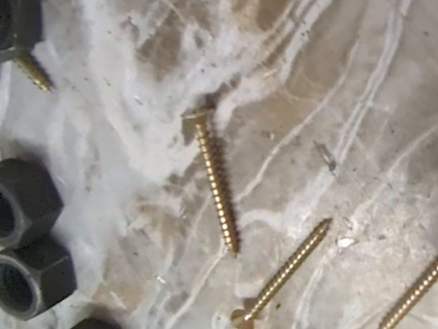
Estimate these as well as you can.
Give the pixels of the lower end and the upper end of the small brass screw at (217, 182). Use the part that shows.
(235, 255) and (198, 107)

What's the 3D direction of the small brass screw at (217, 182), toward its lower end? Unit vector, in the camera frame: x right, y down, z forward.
(0.25, 0.95, 0.17)

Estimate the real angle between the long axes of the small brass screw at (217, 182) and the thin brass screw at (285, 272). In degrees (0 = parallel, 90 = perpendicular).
52°

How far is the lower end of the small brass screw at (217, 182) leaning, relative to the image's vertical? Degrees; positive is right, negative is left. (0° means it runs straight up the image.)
14

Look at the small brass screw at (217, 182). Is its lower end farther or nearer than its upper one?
farther

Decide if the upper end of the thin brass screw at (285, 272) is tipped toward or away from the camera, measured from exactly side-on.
toward

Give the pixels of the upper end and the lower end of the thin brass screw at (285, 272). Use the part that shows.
(331, 219) and (236, 328)

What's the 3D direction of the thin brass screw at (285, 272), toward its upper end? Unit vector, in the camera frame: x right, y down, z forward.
(0.48, -0.67, -0.57)

